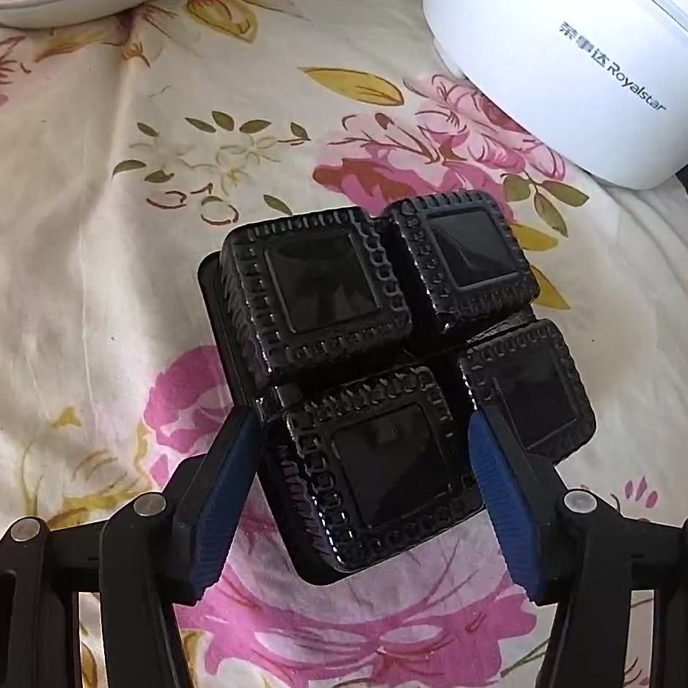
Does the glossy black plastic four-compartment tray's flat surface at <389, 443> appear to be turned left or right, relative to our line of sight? Right.
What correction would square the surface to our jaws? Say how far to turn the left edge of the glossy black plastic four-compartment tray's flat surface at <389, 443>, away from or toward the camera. Turn it away from the camera by 18°.
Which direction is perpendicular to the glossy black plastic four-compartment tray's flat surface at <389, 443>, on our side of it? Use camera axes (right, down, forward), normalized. [0.27, -0.26, -0.93]
